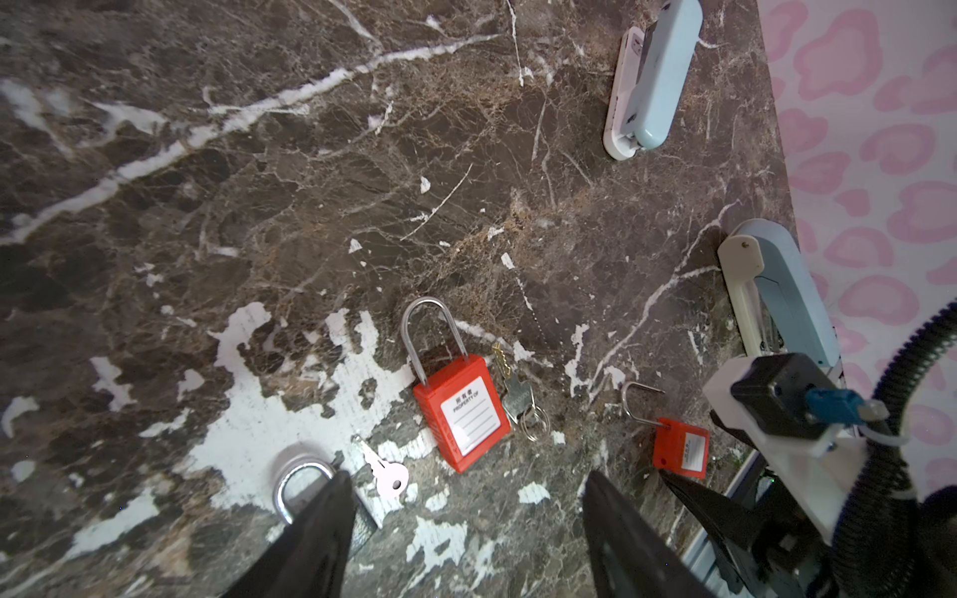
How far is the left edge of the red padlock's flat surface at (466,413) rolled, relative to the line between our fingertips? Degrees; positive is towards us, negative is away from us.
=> 28
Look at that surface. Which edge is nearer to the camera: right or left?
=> The left edge
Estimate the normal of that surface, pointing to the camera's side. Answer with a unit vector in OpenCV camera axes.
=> [0.52, -0.02, -0.86]
